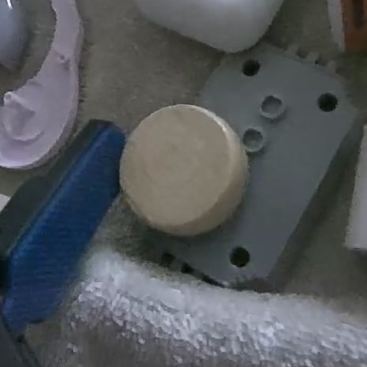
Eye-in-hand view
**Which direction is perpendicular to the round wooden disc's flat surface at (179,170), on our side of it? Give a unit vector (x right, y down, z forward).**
x=-0.39, y=-0.14, z=-0.91

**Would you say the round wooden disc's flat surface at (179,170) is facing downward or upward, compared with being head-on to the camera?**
Upward.

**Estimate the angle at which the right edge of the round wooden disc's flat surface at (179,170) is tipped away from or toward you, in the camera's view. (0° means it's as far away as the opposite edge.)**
Toward me by 23 degrees.

